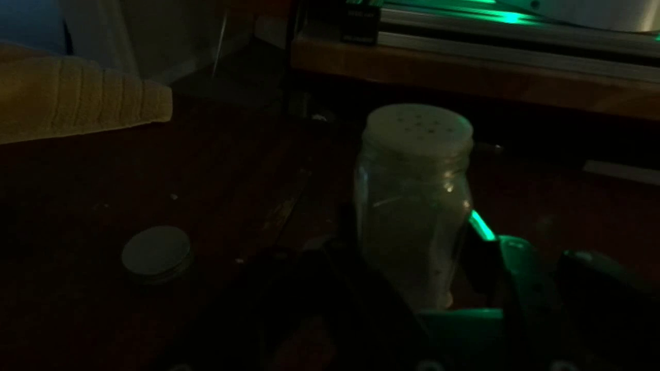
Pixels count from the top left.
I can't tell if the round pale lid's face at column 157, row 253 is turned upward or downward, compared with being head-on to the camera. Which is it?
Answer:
Up
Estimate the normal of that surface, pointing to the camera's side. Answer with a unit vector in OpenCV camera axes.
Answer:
[0.06, -0.75, -0.65]
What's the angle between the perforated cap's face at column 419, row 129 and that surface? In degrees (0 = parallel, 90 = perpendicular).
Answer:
6 degrees
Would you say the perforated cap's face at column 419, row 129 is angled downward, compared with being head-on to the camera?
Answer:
No
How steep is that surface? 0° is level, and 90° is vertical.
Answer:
5 degrees
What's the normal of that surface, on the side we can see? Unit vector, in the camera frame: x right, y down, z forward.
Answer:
[0.02, -0.82, -0.58]
